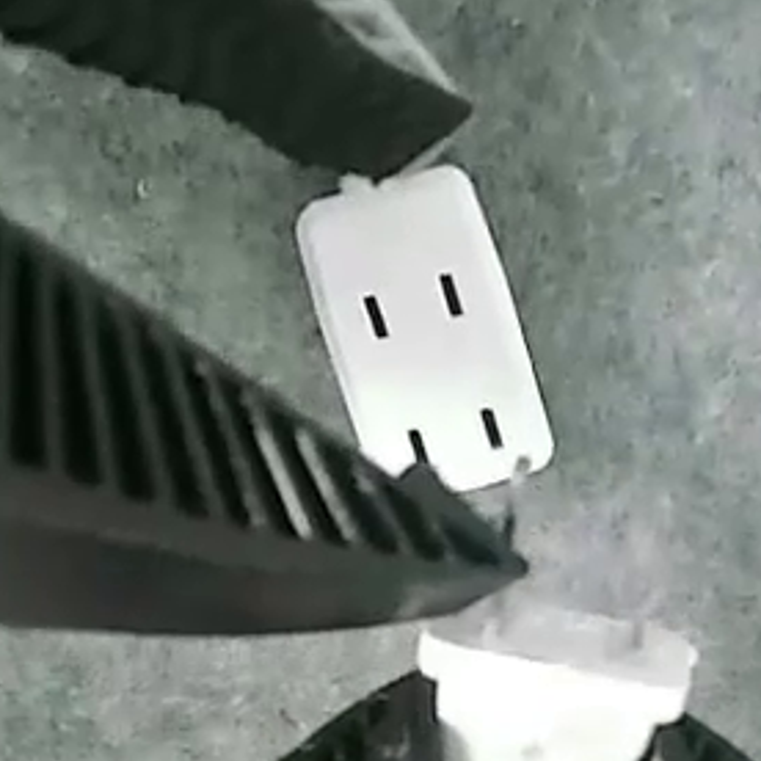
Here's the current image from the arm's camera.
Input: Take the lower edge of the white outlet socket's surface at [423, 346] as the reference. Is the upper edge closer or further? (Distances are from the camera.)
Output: Closer
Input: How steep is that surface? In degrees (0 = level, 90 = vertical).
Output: 3 deg
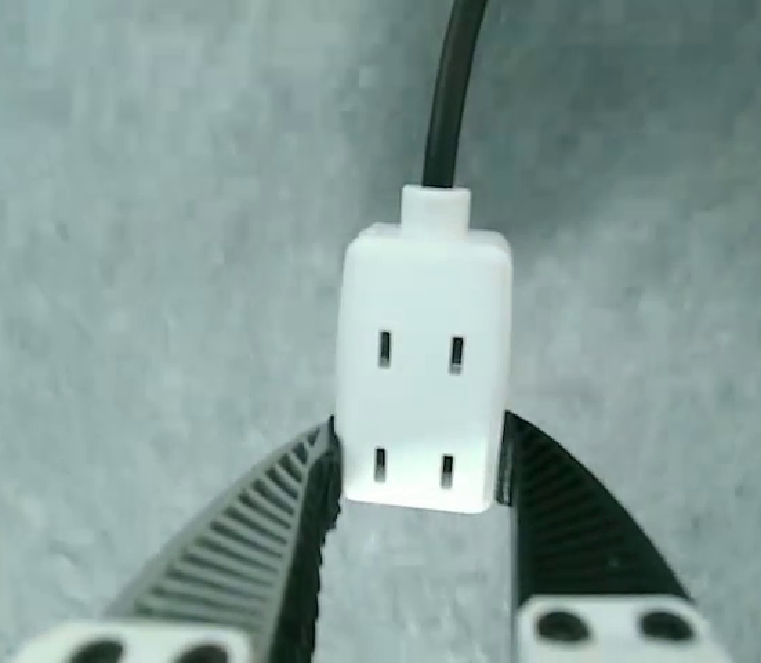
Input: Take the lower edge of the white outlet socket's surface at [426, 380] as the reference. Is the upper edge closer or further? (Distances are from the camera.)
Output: Closer
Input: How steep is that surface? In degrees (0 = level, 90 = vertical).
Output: 6 deg
